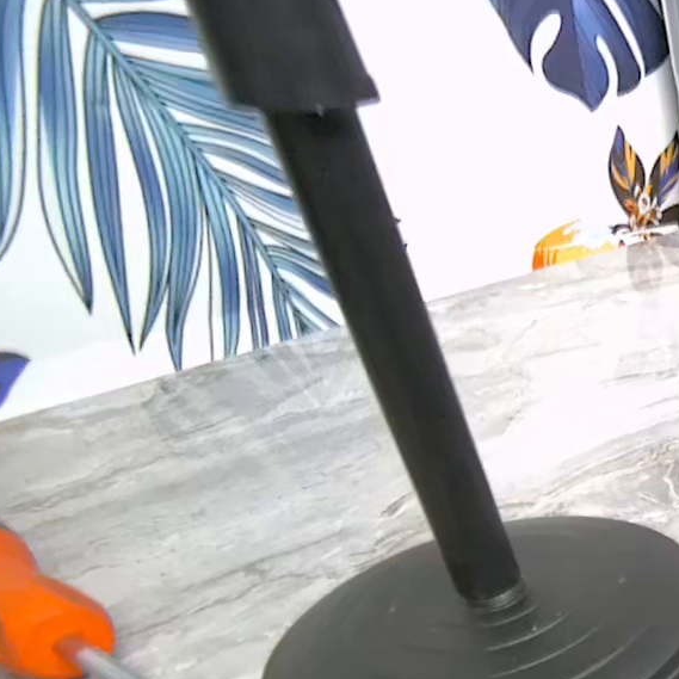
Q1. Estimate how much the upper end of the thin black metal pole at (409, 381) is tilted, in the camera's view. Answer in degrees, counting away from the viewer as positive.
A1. -23

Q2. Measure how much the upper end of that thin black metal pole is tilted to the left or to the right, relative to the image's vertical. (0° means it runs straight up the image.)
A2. Left by 21 degrees.

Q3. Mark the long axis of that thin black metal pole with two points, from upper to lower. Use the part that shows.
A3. (305, 110) and (495, 602)

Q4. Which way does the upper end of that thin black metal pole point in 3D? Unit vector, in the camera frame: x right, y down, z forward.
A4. x=-0.27, y=-0.91, z=-0.33

